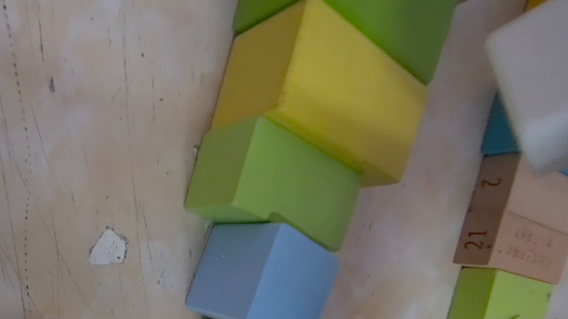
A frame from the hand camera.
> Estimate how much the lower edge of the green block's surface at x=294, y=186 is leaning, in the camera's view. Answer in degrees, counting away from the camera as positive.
-4
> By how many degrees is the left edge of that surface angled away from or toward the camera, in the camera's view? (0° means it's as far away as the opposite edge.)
toward by 49°
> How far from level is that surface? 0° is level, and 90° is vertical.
2°
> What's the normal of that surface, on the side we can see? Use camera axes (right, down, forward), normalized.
x=0.73, y=-0.09, z=-0.67
